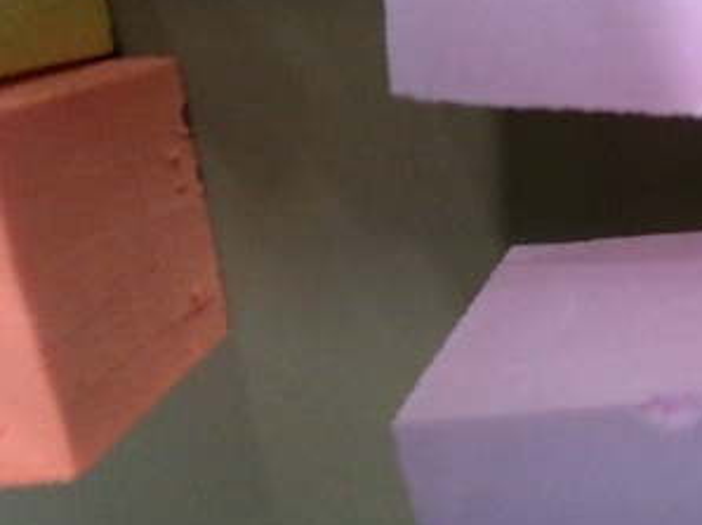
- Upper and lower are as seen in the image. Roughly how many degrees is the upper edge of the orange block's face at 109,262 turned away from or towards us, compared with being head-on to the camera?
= 3 degrees away.
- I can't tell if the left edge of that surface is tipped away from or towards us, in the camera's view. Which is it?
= Towards.
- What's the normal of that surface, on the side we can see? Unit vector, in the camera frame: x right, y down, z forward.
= [0.94, -0.03, -0.34]
